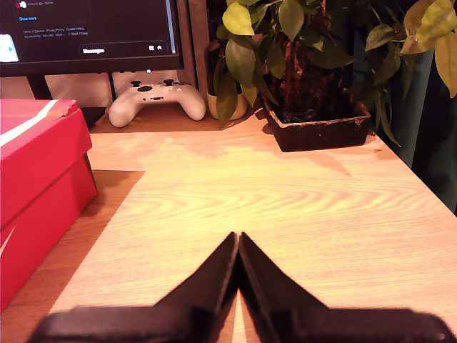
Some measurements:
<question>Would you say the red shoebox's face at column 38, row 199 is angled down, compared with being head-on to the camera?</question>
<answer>yes</answer>
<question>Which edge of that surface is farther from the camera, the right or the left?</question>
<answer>the right edge</answer>
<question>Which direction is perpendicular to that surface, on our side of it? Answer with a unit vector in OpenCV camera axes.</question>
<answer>x=0.98, y=0.14, z=-0.11</answer>
